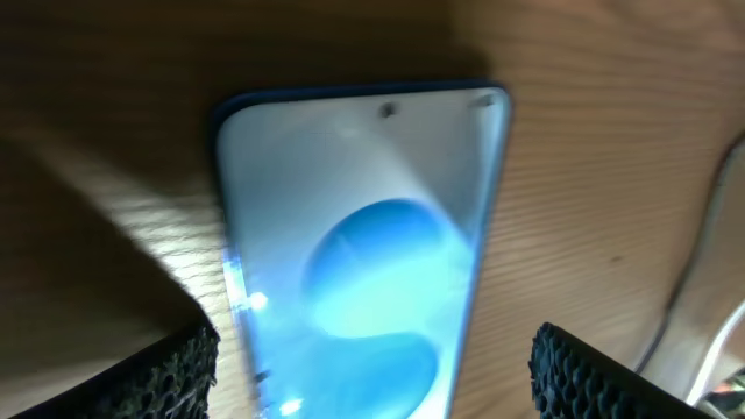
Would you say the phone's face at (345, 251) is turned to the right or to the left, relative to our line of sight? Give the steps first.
Normal (right, down, forward): x=0.47, y=0.39, z=-0.79
Result: to the right
